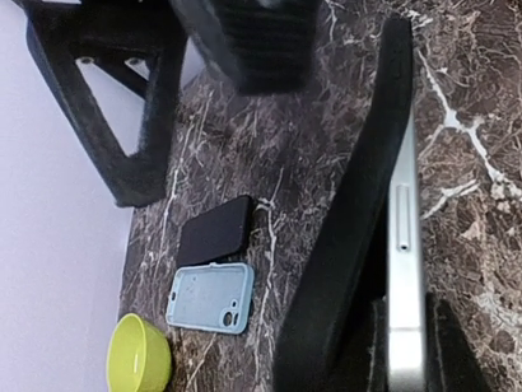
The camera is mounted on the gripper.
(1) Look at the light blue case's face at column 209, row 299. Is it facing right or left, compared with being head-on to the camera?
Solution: left
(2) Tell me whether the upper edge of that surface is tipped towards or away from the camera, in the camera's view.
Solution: away
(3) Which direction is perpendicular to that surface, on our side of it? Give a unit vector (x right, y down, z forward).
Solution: [-0.74, -0.37, -0.56]
